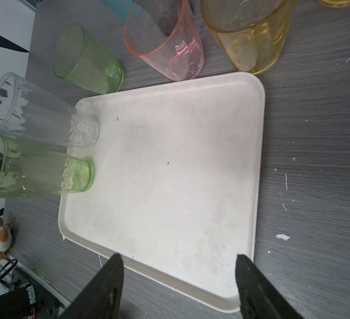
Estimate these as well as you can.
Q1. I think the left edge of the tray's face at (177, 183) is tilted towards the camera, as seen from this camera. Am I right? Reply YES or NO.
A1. NO

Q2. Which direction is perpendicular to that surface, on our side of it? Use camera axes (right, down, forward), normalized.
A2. [-0.50, -0.10, -0.86]

